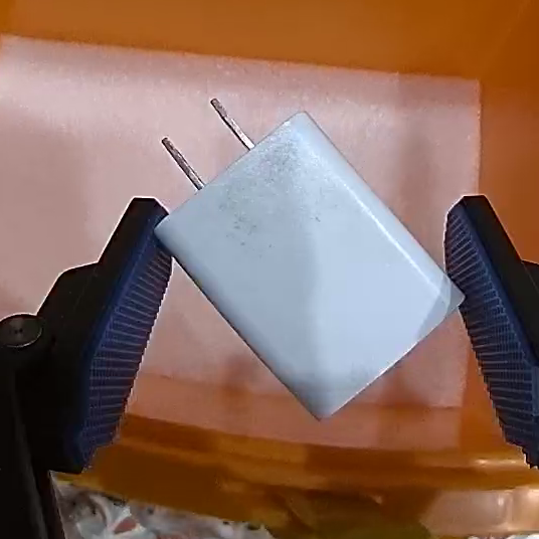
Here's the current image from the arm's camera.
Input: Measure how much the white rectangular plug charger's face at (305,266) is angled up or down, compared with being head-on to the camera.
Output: 3° up
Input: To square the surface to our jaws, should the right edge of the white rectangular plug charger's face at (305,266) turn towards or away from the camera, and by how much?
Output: turn it 3° away from the camera
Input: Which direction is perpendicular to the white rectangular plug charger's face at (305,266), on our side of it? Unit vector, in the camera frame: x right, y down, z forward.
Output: (-0.10, -0.06, -0.99)
